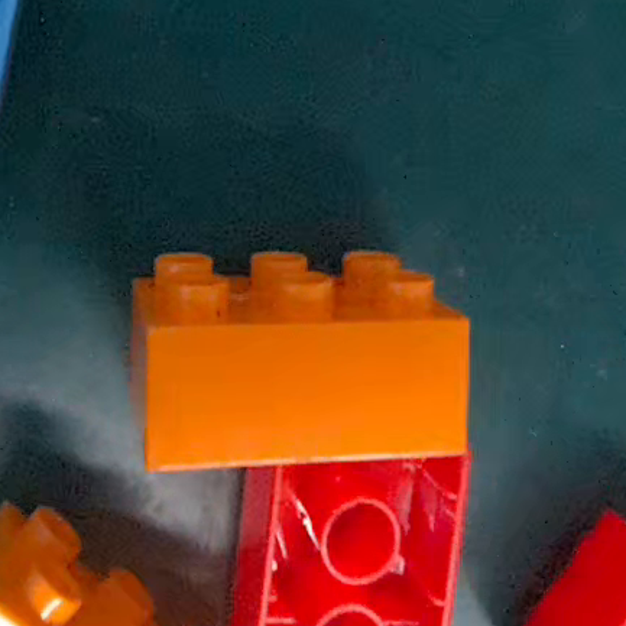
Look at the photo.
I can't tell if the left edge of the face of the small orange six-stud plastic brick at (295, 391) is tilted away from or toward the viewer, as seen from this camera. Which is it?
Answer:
toward
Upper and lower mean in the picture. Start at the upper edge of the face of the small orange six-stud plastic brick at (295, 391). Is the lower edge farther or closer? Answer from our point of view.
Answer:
farther
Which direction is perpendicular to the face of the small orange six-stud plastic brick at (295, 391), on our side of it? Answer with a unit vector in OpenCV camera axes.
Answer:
[0.21, 0.24, -0.95]
